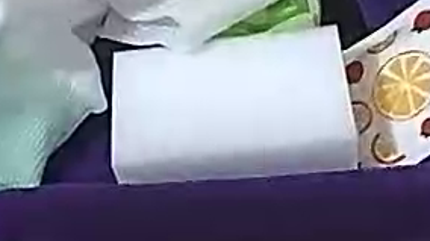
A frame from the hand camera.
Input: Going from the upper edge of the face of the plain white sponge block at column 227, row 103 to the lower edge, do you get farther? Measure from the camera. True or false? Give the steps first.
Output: Normal (right, down, forward): (-0.11, -0.59, -0.80)
Result: False
